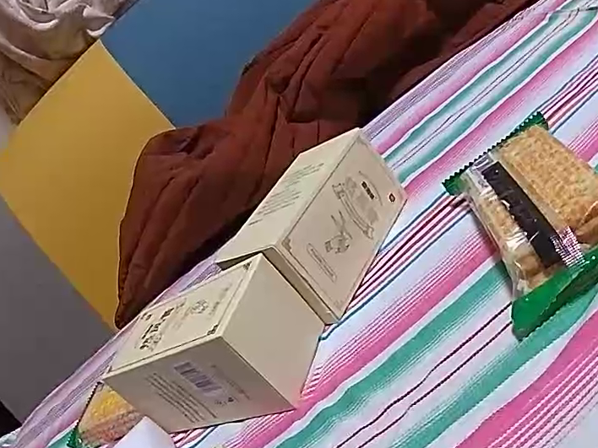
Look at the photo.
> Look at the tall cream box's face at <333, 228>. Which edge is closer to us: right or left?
left
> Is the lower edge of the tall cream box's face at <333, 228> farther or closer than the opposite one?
closer
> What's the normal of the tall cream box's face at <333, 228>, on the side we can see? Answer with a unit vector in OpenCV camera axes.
[0.64, -0.21, -0.74]
